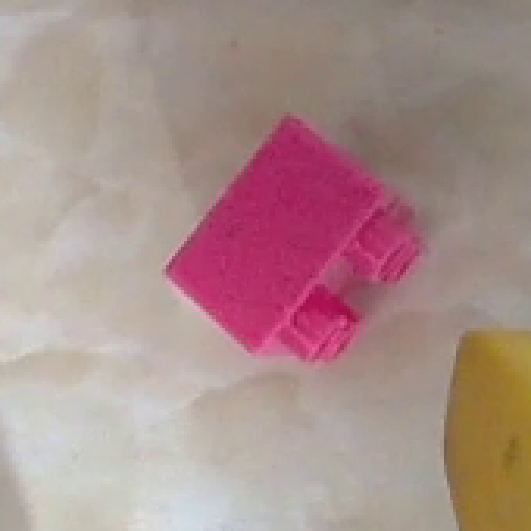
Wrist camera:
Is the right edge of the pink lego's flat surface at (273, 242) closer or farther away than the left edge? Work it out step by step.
Normal (right, down, forward): (-0.23, -0.11, -0.97)
Result: closer
